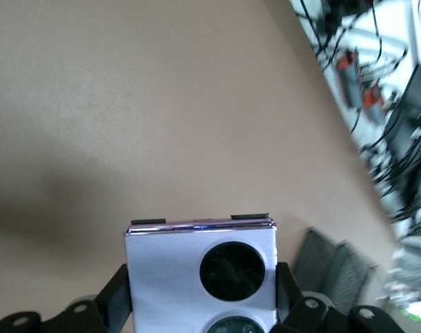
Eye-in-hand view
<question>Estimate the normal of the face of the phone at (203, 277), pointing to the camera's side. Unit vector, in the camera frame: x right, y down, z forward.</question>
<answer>[-0.03, 0.12, -0.99]</answer>
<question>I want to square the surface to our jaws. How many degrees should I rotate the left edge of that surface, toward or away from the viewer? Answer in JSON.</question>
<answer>{"turn": "away", "degrees": 1}</answer>
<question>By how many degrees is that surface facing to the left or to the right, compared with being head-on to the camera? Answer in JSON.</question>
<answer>{"direction": "left", "degrees": 3}</answer>
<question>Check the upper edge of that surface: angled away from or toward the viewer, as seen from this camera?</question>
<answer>Toward.</answer>
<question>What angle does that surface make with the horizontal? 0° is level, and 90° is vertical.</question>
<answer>40 deg.</answer>
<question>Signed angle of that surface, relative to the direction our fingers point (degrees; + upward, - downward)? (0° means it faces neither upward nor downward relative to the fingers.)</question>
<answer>-2</answer>
